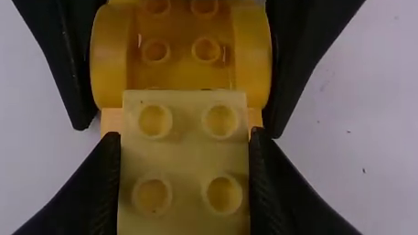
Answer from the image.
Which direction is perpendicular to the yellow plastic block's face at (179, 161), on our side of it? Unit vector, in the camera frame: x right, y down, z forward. (0.10, -0.11, -0.99)
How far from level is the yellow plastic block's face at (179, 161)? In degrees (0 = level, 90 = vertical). 4°
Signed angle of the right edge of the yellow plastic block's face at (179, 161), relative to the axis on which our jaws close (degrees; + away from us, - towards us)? 3
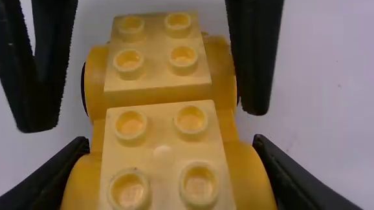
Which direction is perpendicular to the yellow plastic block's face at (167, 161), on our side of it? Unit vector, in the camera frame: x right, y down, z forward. (-0.03, -0.47, -0.88)
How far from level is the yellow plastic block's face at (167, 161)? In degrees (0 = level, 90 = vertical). 3°
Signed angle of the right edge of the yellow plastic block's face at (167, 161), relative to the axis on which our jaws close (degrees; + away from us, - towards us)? -5
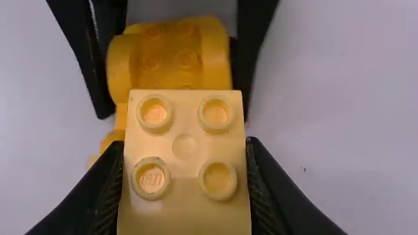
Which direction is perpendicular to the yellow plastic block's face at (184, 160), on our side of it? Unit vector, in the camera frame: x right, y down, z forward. (0.05, -0.25, -0.97)
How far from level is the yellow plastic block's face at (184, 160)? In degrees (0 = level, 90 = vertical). 6°
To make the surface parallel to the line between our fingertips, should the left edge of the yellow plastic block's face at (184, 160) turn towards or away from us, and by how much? turn it 1° towards us
